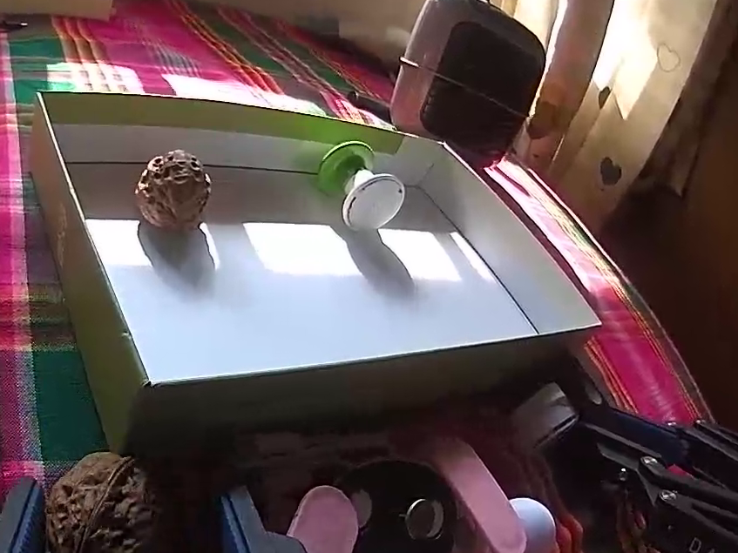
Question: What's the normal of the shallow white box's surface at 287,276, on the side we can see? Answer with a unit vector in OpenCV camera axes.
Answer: [0.49, -0.70, -0.52]

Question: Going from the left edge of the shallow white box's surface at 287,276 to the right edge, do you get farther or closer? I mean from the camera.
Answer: farther

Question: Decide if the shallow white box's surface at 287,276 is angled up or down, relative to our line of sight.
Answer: up

